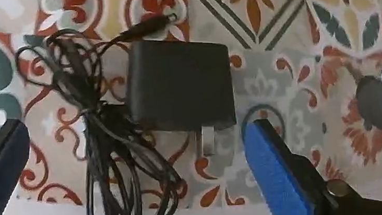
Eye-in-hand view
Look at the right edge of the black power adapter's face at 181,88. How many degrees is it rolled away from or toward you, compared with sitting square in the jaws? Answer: Away from me by 4 degrees
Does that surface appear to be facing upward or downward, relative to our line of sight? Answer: Upward
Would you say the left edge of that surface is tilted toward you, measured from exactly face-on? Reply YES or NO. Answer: YES
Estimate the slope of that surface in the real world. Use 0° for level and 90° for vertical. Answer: 4 degrees
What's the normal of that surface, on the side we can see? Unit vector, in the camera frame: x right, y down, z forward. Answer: (0.23, -0.24, -0.94)
